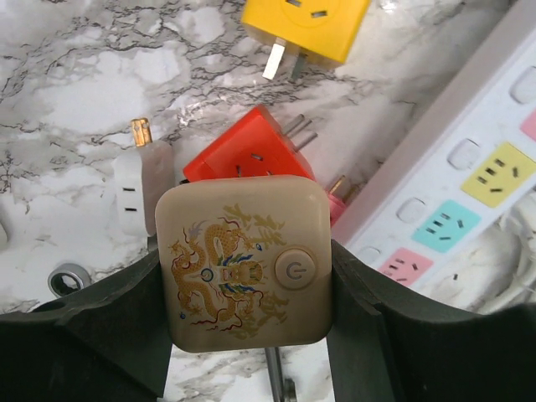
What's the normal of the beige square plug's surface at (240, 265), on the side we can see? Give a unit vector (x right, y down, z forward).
(0.03, 0.07, -1.00)

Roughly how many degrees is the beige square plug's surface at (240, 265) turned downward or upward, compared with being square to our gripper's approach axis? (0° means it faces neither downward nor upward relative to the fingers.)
45 degrees up

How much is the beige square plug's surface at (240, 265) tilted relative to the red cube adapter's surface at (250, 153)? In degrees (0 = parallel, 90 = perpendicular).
14 degrees

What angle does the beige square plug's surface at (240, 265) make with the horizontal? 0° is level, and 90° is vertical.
15 degrees

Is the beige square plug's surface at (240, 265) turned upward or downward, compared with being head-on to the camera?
Down

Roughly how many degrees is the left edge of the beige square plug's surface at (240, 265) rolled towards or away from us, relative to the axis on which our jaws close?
2 degrees towards

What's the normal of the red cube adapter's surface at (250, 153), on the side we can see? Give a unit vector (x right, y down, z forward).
(-0.04, 0.31, -0.95)

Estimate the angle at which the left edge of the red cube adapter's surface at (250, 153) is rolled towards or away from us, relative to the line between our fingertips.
2 degrees away

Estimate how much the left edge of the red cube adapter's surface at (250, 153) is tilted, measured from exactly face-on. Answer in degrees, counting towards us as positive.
-5

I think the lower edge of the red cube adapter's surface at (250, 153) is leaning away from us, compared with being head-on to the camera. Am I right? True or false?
True

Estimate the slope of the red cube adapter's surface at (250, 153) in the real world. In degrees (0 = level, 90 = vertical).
1 degree

